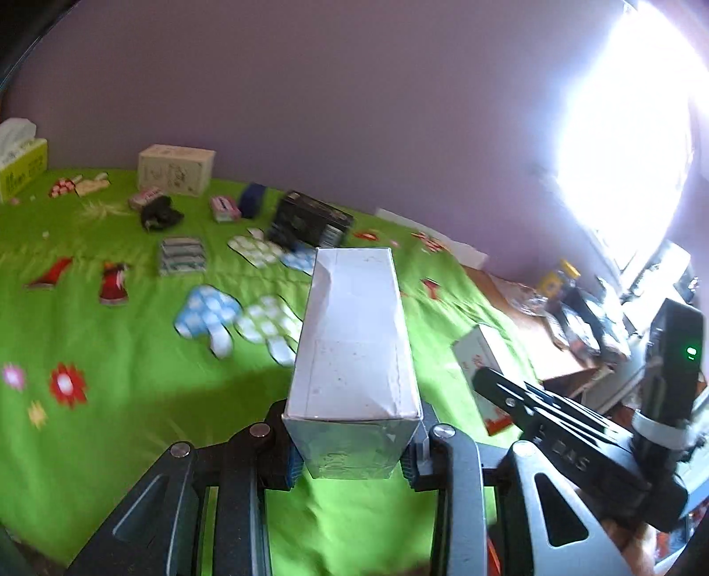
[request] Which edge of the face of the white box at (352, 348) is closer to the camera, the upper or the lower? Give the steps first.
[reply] Normal (right, down, forward): x=-0.01, y=-0.79, z=-0.62
Result: lower
